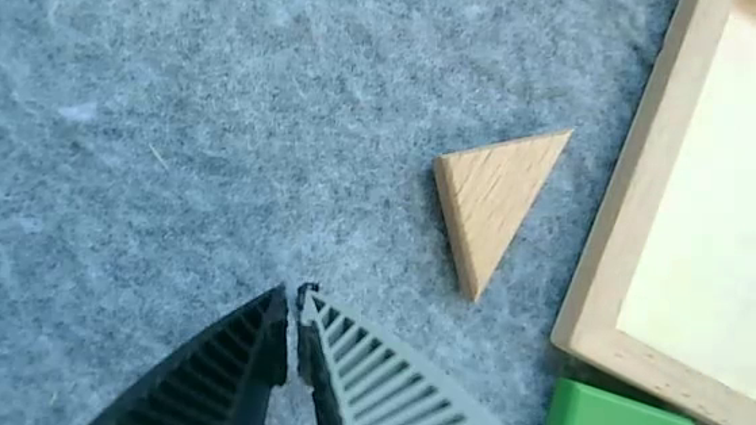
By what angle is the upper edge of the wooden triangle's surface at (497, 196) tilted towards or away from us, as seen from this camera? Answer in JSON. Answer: {"direction": "away", "degrees": 7}
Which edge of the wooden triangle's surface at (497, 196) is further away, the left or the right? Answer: Right
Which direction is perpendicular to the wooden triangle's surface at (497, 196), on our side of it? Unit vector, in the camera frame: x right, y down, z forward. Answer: [0.28, -0.08, -0.96]
